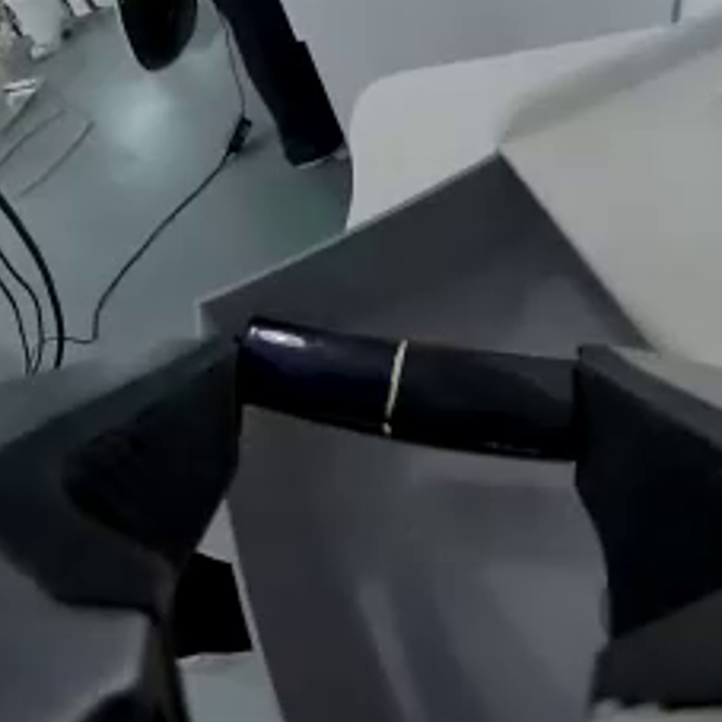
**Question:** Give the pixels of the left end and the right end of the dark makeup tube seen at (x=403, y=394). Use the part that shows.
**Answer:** (x=234, y=358) and (x=577, y=415)

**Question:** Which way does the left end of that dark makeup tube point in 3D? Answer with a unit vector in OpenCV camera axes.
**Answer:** [-0.97, -0.18, 0.15]

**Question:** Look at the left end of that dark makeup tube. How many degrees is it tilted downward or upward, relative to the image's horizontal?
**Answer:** upward by 9°

